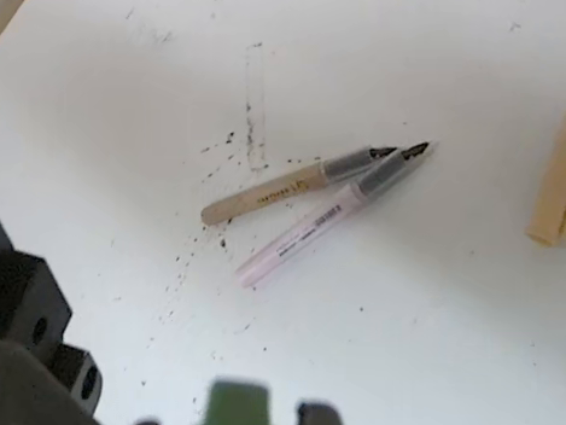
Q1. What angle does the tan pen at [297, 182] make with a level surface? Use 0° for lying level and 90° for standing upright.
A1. 0°.

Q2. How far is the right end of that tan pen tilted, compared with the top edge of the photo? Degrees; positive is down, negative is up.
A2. -19

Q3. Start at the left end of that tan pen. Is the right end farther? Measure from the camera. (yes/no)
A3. No.

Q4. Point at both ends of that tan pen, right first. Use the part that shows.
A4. [395, 149] and [201, 216]

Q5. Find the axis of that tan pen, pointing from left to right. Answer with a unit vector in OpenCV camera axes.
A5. x=0.85, y=-0.27, z=-0.46

